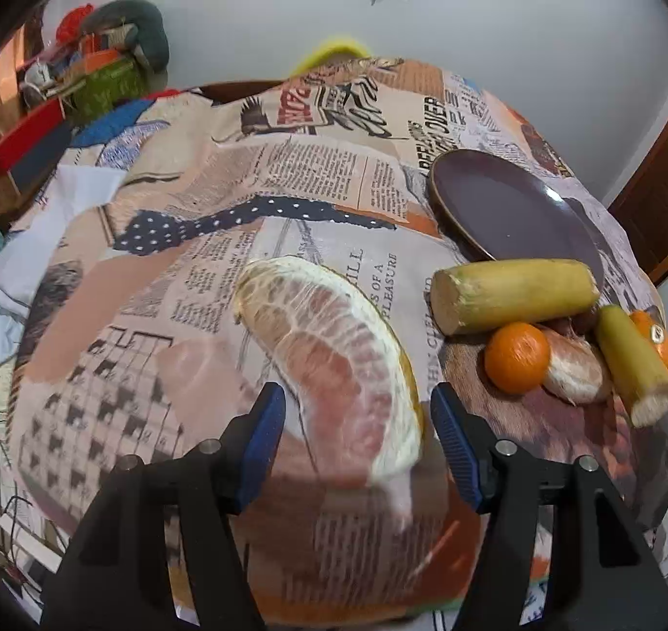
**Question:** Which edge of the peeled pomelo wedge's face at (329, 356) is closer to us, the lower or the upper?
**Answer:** Lower.

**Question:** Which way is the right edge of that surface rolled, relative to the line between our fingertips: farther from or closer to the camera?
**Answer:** Closer.

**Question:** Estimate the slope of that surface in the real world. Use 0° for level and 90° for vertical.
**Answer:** 22 degrees.

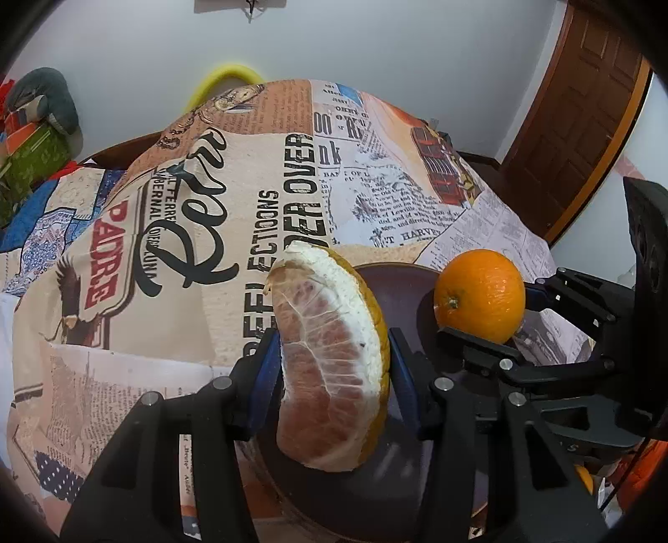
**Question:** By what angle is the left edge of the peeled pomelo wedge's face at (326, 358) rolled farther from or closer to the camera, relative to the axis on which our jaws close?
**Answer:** Farther by 28 degrees.

